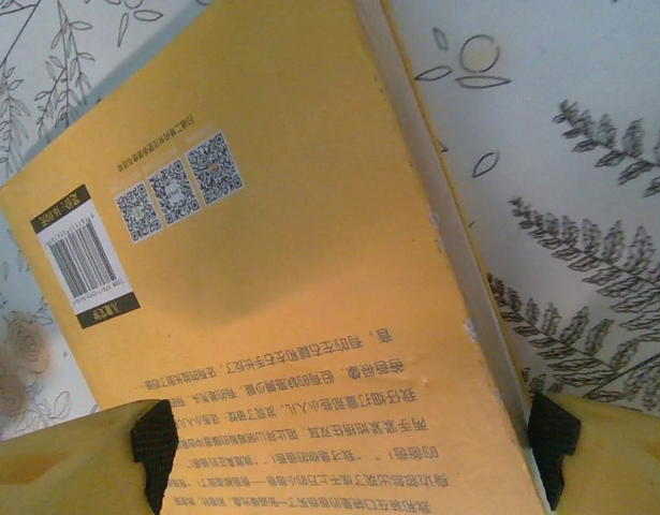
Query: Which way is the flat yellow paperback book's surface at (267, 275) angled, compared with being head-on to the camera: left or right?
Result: left
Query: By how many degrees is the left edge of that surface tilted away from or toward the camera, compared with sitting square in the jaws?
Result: 24 degrees away
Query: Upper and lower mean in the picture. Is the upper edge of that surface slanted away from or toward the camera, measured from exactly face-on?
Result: toward
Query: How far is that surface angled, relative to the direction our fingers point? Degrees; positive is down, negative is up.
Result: -9
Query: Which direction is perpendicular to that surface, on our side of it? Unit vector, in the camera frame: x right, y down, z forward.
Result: x=-0.44, y=0.26, z=-0.86
